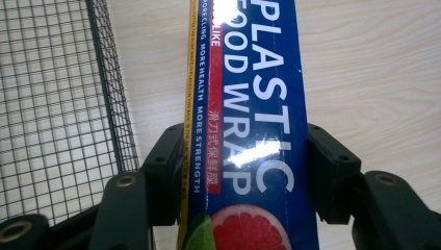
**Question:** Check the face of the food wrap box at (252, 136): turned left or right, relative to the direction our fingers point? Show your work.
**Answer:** Normal (right, down, forward): [0.21, -0.29, -0.94]
Fingers: [0.00, -0.30, 0.95]
Result: Right.

